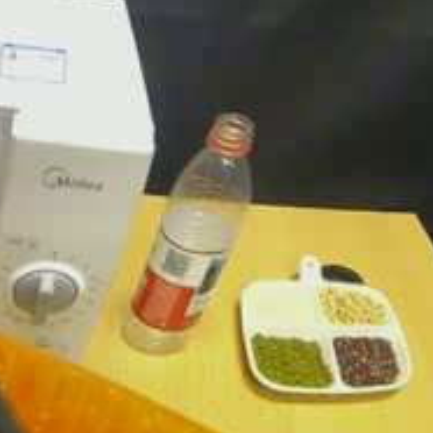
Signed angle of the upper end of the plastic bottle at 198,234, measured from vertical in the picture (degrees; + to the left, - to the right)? -21
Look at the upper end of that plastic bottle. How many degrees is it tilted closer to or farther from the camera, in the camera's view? closer by 26 deg
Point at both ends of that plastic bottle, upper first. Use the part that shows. 238,113 and 146,352
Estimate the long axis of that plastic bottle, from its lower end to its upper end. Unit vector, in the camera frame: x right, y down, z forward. (0.27, -0.88, -0.40)
